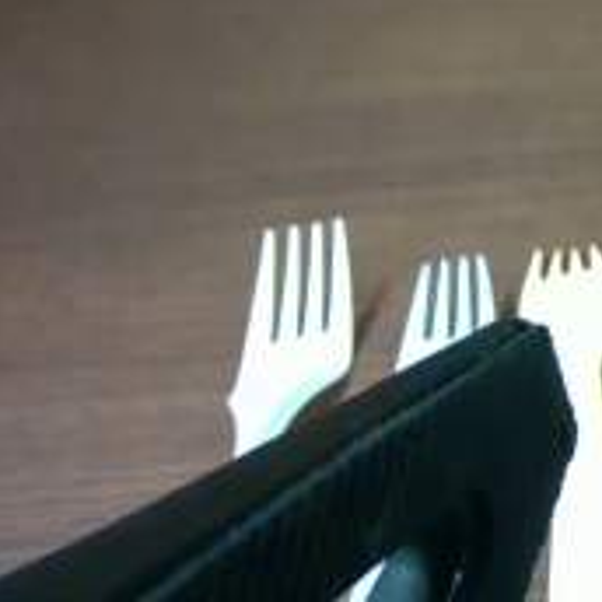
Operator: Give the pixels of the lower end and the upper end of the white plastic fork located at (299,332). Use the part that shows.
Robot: (255,454) and (339,219)
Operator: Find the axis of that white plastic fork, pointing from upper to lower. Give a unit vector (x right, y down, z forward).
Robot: (-0.15, 0.61, -0.78)
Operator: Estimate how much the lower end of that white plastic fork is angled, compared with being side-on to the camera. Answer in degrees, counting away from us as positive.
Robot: -50
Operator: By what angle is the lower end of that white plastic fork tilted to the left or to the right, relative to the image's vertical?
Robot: 20 deg left.
